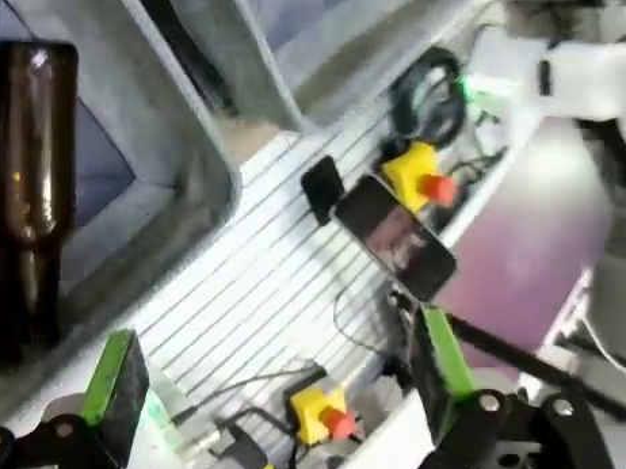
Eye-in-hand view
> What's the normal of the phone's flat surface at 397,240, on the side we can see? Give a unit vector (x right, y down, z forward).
(0.22, -0.24, -0.94)
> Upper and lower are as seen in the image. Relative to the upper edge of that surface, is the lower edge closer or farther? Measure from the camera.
closer
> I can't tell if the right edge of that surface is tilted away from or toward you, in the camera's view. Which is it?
away
